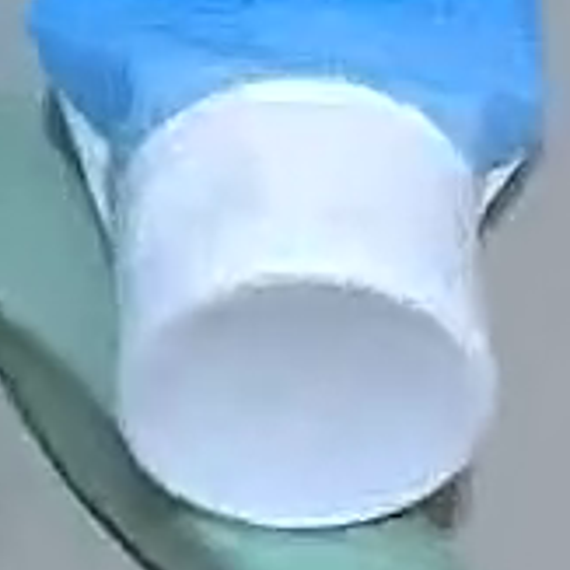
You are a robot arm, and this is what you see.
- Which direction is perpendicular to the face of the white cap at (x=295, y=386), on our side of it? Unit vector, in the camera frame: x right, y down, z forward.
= [0.04, 0.60, -0.80]
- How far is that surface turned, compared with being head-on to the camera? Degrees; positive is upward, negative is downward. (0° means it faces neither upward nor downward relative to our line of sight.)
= -40
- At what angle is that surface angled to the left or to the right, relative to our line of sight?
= To the right by 3°.
